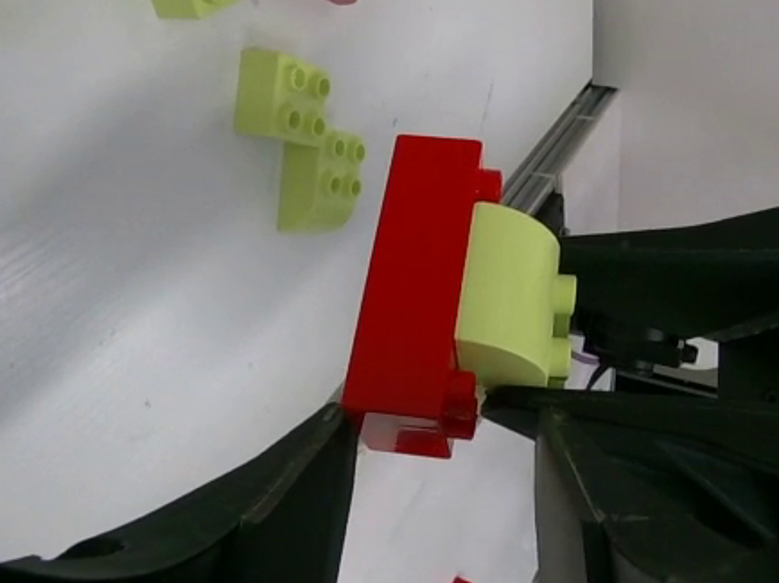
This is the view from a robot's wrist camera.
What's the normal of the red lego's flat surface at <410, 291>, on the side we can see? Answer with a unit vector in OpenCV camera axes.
x=-0.15, y=-0.44, z=-0.88
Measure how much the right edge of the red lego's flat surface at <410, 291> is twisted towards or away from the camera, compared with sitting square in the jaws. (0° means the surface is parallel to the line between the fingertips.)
3 deg towards
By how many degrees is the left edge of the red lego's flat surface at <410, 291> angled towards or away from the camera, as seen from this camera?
8 deg away
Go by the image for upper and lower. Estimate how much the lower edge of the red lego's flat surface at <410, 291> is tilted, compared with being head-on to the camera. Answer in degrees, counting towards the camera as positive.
27
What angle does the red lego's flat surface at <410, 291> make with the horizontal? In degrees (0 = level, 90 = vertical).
77 deg
